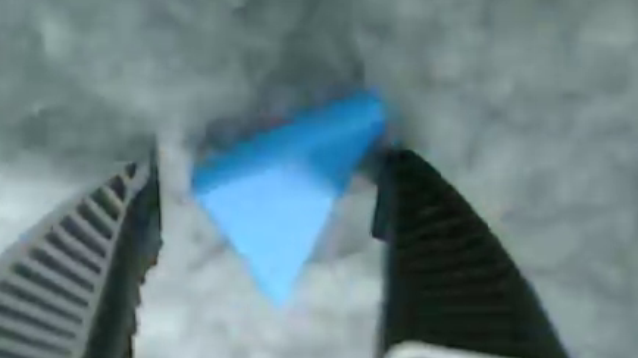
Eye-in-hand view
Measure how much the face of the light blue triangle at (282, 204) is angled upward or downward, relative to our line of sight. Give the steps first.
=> Normal (right, down, forward): (0.25, 0.59, -0.77)
Result: Down by 39°.
